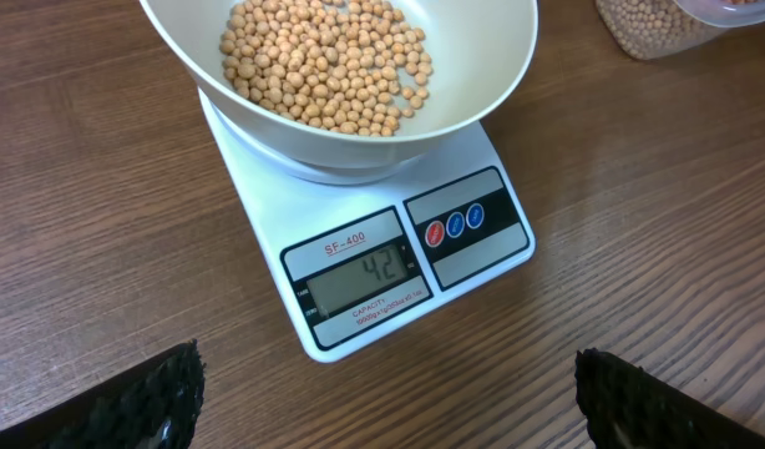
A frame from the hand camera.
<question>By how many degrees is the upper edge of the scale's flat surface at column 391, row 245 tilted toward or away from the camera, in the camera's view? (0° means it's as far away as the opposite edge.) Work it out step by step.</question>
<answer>Normal (right, down, forward): (0.25, -0.18, -0.95)
Result: Away by 8°</answer>
